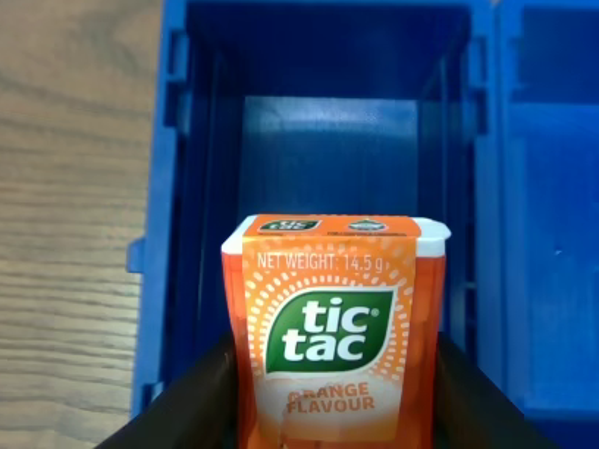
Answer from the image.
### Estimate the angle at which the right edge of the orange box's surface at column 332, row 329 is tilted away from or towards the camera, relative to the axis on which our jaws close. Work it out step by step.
Normal (right, down, forward): x=-0.07, y=0.26, z=-0.96
Line between the fingertips: x=0.99, y=0.02, z=-0.12
Result: 3 deg away

